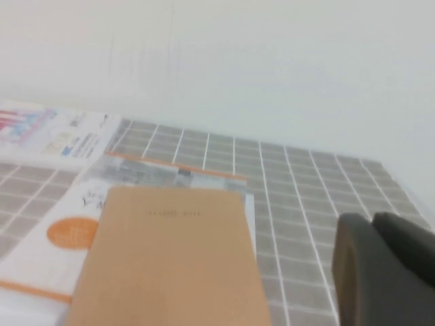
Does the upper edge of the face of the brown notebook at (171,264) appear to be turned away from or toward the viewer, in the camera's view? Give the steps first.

Normal (right, down, forward): x=0.12, y=-0.90, z=-0.43
Result: away from the viewer

